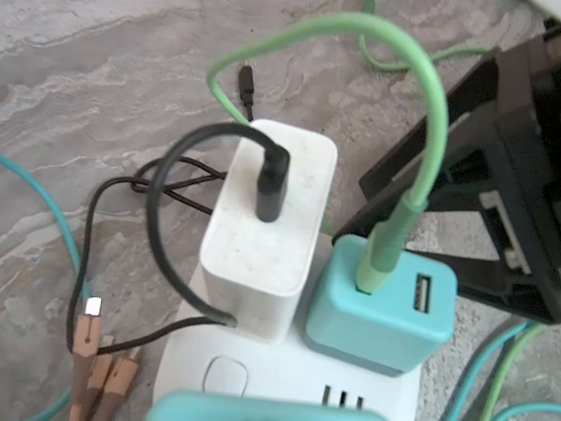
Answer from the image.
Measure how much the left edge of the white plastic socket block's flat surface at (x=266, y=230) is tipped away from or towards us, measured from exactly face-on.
Towards us by 5 degrees.
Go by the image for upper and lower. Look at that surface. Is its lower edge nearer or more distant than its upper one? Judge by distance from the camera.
Nearer.
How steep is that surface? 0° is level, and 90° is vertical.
1 degree.
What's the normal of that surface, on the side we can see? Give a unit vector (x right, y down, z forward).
x=0.11, y=-0.44, z=-0.89
